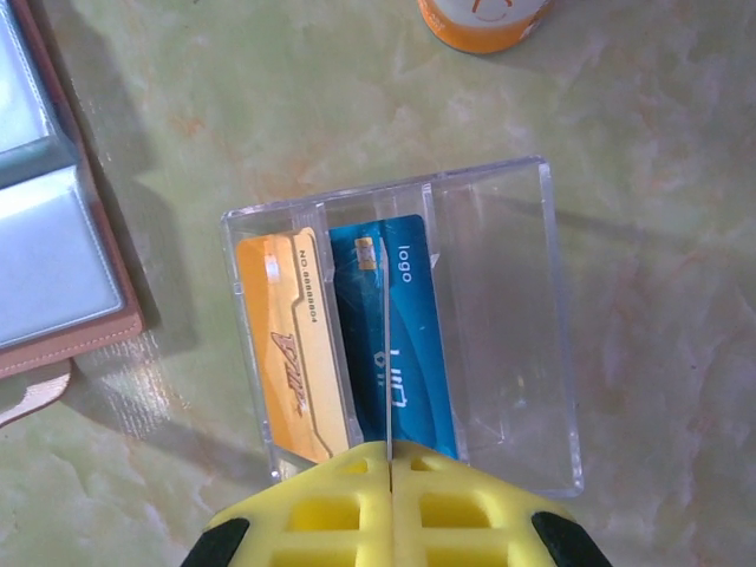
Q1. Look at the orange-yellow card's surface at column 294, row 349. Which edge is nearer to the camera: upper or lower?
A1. upper

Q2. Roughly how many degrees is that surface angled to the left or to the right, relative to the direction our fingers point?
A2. 45° left

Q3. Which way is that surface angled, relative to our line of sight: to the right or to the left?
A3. left

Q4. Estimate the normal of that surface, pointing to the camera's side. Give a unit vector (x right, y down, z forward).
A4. (-0.71, 0.19, -0.68)

